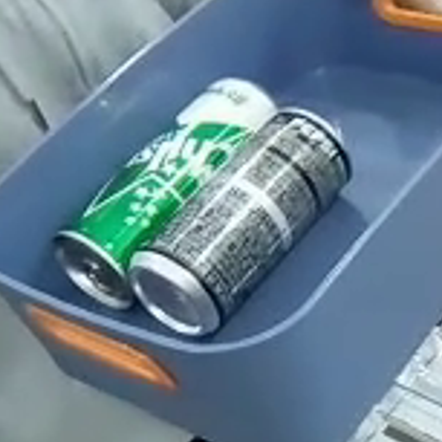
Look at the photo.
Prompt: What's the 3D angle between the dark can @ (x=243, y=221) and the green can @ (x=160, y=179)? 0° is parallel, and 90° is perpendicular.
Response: 4 degrees

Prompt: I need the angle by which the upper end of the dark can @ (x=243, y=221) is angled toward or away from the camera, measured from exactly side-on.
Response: 28 degrees away

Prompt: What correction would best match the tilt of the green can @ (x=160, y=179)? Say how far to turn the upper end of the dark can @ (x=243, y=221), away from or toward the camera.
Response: turn it 4 degrees toward the camera

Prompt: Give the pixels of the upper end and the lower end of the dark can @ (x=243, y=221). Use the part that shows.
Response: (x=330, y=126) and (x=157, y=319)

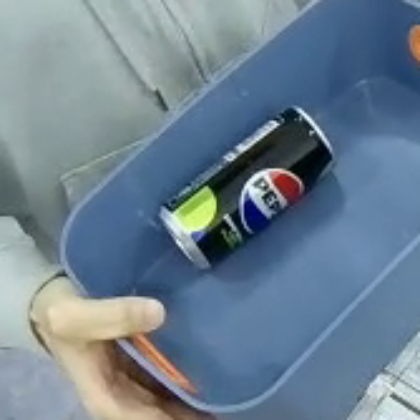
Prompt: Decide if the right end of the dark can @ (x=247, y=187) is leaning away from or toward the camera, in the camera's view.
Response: away

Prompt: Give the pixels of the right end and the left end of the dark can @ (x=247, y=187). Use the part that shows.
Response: (x=317, y=129) and (x=178, y=247)

